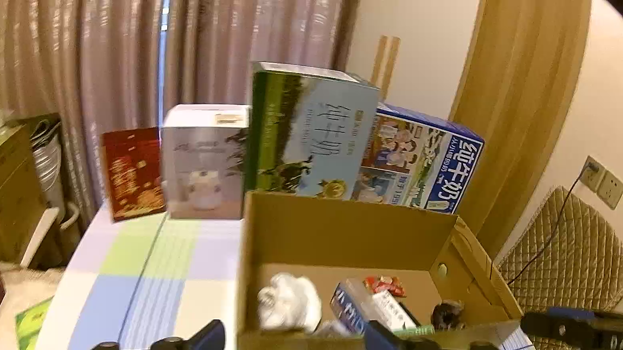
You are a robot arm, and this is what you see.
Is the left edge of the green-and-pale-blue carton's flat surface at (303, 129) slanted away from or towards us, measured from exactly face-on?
towards

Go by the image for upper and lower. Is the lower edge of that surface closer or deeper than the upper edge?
deeper

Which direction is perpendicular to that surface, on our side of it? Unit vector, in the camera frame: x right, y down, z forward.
x=0.22, y=0.49, z=-0.84

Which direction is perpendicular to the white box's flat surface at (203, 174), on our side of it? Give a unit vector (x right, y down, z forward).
x=0.21, y=0.48, z=-0.85

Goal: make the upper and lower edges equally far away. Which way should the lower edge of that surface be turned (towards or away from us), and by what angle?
turn it towards us by 28°

